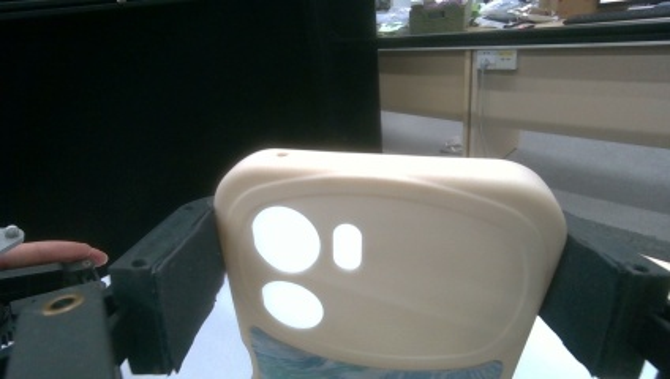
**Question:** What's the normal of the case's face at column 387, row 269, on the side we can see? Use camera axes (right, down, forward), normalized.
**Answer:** [-0.15, 0.34, -0.93]

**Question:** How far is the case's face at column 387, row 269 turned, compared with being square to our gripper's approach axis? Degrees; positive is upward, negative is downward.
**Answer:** -2

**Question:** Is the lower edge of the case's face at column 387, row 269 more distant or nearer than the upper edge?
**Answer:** More distant

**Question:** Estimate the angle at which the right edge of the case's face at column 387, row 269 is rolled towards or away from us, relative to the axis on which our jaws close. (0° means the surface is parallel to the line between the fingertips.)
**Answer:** Towards by 9 degrees

